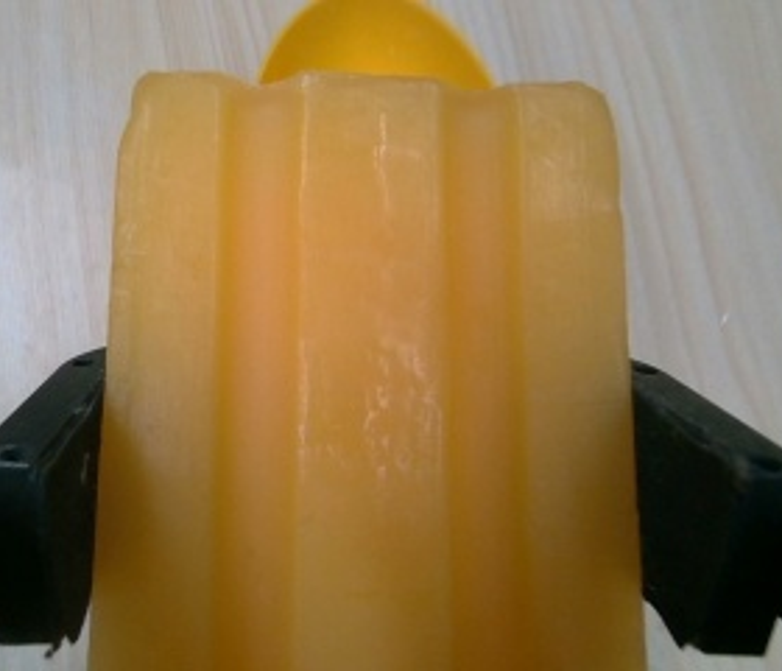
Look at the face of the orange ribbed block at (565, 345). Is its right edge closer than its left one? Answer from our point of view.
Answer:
No.
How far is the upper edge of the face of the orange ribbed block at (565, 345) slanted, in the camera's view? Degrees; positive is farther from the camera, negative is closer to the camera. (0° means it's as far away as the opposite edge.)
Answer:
5
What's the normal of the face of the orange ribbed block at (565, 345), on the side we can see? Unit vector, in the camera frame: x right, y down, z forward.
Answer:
(0.17, -0.09, -0.98)
